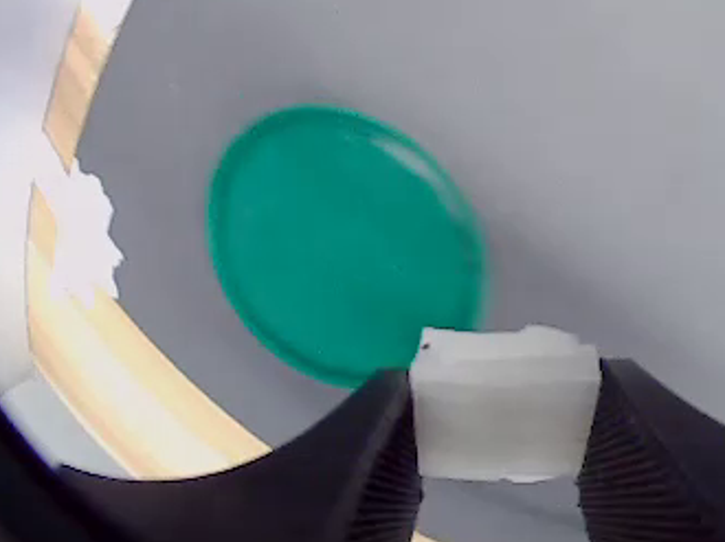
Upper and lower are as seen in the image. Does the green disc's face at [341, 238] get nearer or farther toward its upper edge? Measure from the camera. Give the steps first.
Normal (right, down, forward): x=-0.33, y=0.28, z=-0.90
Result: nearer
